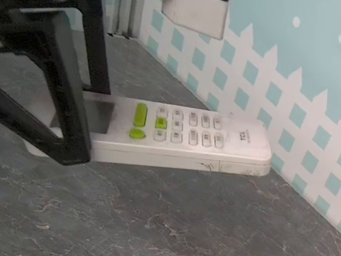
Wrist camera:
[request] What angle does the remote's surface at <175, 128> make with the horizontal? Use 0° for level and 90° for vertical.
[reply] 13°
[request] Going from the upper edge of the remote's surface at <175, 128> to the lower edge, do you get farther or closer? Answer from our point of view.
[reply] Closer
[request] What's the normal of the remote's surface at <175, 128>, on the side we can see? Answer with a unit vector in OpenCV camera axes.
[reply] (0.02, -0.82, -0.57)
